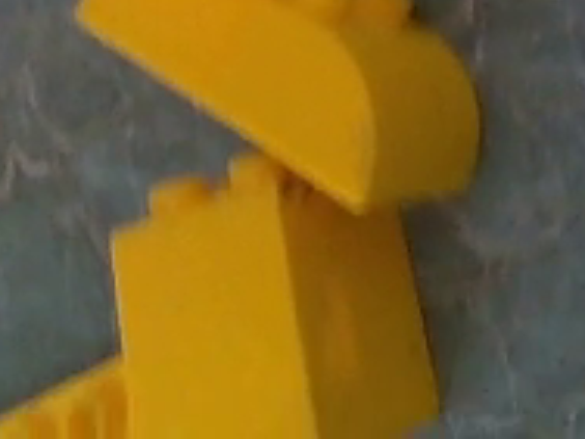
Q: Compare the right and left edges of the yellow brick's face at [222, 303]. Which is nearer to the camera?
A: the right edge
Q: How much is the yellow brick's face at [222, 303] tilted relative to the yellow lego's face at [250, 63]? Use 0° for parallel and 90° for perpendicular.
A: 1°
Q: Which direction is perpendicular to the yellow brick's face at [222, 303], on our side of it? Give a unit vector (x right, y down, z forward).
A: (-0.60, 0.06, -0.80)
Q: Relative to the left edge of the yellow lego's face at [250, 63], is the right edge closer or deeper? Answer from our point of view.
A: closer
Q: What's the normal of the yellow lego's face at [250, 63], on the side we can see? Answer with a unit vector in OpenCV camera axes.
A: (-0.59, 0.06, -0.80)
